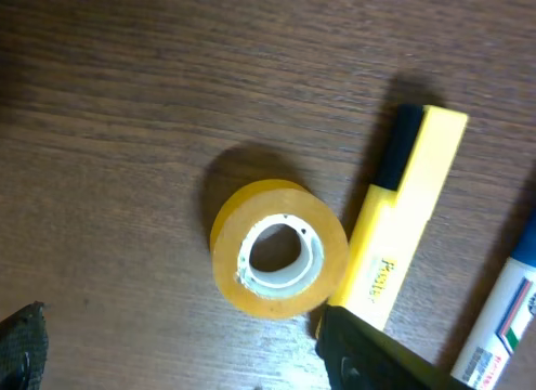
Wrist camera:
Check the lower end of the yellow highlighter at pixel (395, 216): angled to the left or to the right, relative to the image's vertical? To the left.
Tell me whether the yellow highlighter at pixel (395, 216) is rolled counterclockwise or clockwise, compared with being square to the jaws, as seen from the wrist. Clockwise.
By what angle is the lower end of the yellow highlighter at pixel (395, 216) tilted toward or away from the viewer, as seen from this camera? 11 deg away from the viewer.
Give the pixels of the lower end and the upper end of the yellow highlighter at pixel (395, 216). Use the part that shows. (357, 319) and (435, 106)
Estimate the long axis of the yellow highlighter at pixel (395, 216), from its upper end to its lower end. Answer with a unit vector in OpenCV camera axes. [-0.25, 0.95, 0.21]
